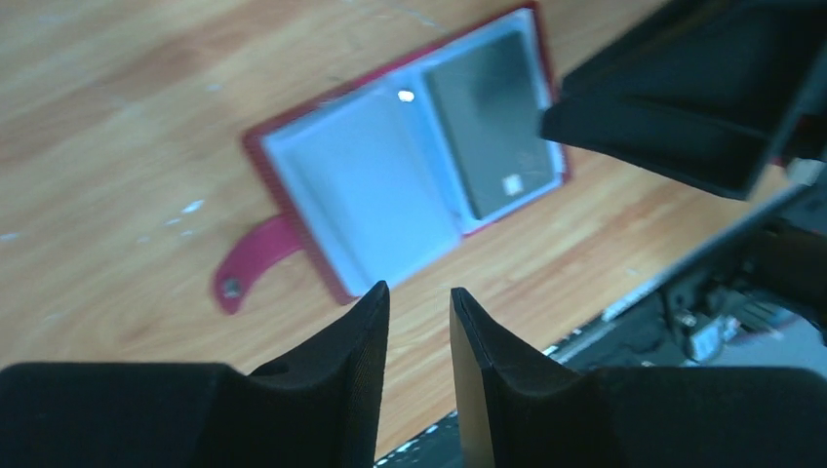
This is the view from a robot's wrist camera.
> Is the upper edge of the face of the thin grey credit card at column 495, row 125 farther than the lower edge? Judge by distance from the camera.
nope
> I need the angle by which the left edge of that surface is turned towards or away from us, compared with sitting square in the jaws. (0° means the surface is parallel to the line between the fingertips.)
towards us by 21 deg
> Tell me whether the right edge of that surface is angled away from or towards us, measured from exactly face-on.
away from us
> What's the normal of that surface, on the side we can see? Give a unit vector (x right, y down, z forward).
(0.33, 0.36, -0.87)
